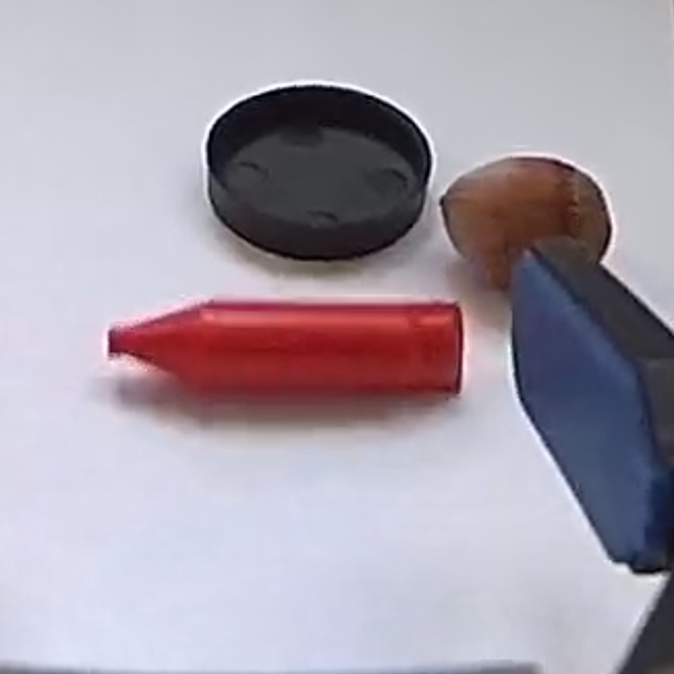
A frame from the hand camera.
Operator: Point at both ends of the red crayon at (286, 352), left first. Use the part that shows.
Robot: (108, 344) and (465, 357)
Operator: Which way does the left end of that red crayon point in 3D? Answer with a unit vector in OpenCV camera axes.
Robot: (-1.00, -0.03, -0.08)
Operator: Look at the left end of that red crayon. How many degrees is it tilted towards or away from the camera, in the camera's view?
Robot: 3 degrees towards the camera
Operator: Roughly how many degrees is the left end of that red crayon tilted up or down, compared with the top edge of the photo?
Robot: 2 degrees up
